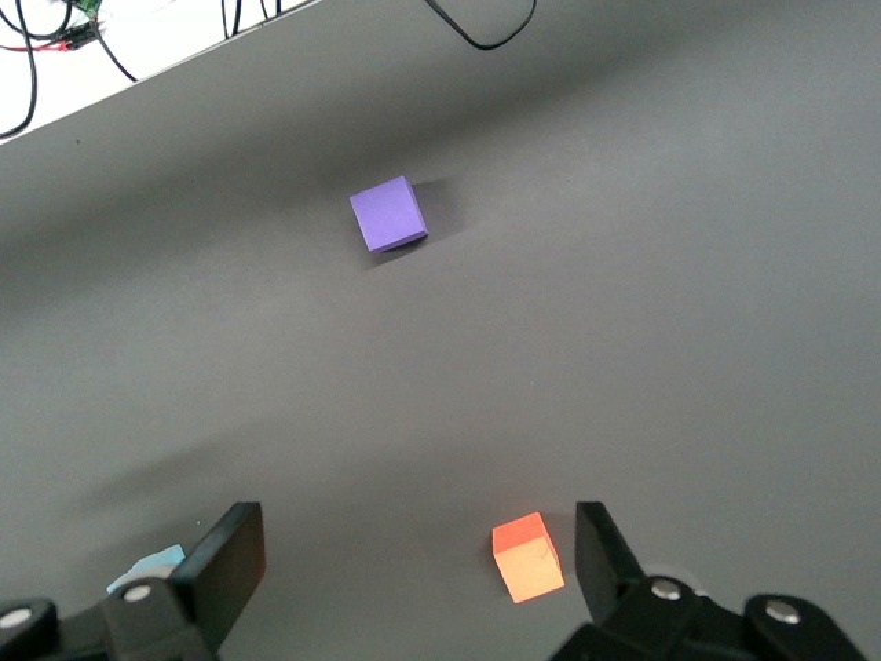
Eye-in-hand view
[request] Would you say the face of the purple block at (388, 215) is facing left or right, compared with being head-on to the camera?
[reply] left
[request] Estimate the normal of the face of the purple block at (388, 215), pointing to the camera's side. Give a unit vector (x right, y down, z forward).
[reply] [-0.07, 0.12, -0.99]
